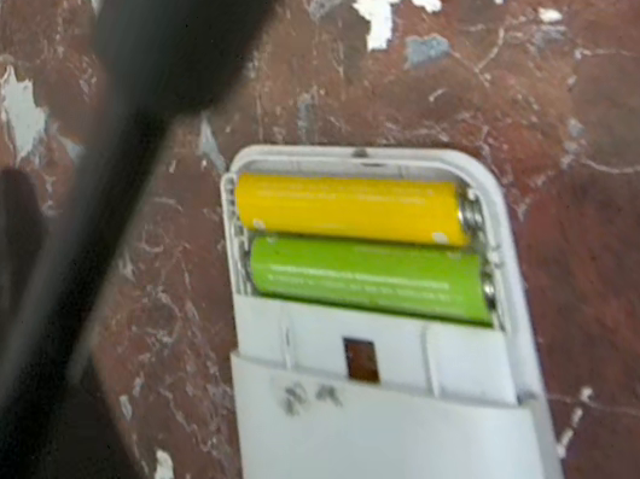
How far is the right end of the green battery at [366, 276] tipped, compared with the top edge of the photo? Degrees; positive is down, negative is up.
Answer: 7
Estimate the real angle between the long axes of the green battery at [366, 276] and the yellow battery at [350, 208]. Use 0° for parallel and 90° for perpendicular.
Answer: 1°.
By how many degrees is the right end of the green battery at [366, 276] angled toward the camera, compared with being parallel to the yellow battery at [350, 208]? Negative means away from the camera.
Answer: 0
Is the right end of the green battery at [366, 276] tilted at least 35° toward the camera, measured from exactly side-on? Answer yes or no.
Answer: No.
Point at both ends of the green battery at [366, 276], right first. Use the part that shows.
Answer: [494, 291] and [249, 263]
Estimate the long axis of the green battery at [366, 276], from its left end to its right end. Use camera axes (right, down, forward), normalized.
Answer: [0.94, -0.01, -0.35]
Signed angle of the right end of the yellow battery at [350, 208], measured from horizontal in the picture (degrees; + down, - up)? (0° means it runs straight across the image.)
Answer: 6
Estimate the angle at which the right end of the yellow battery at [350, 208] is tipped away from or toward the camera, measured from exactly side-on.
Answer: 19° toward the camera.
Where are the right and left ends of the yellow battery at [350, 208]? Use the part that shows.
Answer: [478, 221] and [234, 197]
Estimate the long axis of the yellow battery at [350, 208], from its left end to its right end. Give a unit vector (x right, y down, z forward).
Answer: [0.94, 0.02, -0.35]
